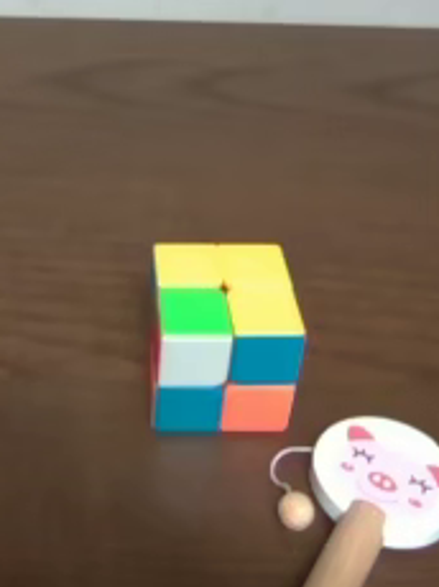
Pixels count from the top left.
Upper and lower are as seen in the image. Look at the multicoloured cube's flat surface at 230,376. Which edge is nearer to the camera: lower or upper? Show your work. Normal (right, down, forward): [0.08, 0.67, -0.74]
Result: the upper edge
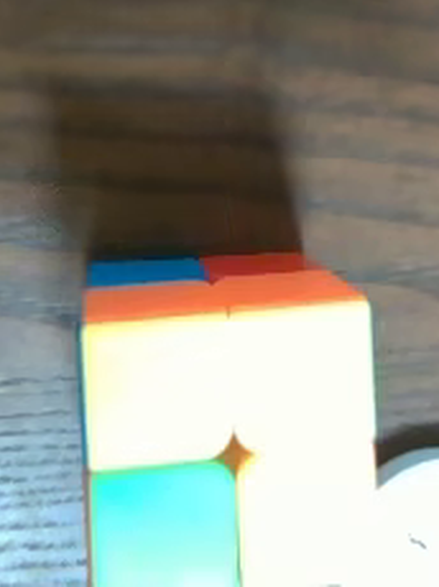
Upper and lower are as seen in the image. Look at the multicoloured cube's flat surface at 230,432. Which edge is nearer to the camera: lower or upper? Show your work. Normal (right, down, forward): [0.13, 0.21, -0.97]
Result: the upper edge
